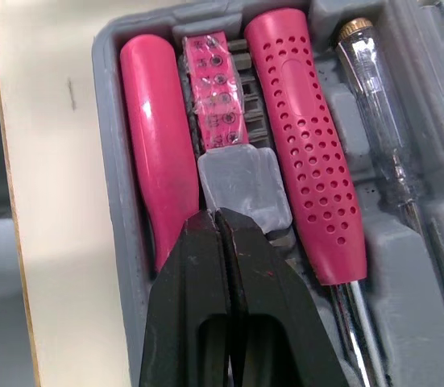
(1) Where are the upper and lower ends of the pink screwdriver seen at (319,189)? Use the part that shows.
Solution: (269,10) and (372,386)
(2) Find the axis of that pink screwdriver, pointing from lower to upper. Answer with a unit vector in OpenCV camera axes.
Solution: [-0.21, -0.97, 0.13]
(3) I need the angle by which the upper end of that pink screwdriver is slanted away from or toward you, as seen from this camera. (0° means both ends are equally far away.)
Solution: 6° away from me
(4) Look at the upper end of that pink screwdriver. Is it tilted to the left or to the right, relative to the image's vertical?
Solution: To the left
